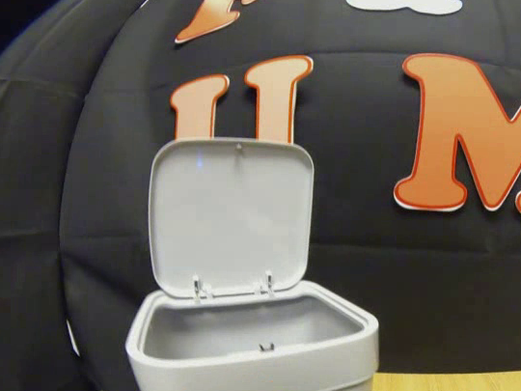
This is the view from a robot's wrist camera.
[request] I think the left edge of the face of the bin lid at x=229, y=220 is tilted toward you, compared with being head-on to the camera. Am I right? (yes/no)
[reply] yes
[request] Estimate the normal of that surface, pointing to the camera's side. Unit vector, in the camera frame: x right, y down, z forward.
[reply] x=0.25, y=0.05, z=-0.97
